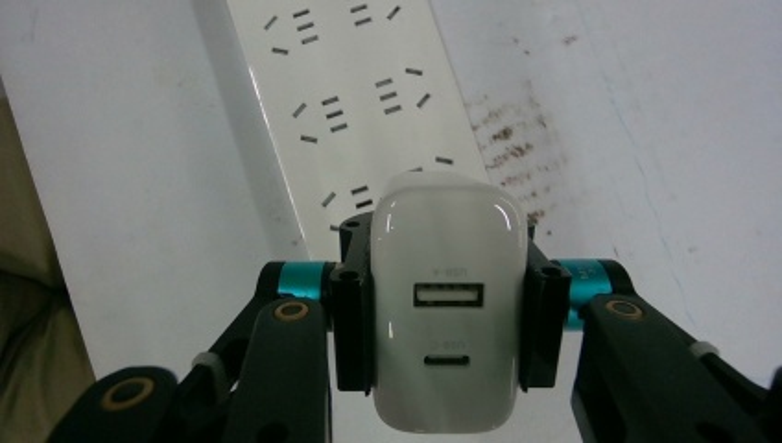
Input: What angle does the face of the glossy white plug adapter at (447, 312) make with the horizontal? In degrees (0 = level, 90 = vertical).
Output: 11 degrees
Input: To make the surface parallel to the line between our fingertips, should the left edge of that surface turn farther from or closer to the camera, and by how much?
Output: turn it closer to the camera by 1 degree
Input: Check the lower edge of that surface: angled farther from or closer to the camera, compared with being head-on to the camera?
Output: farther
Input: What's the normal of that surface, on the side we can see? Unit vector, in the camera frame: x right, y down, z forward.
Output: [-0.02, 0.18, -0.98]
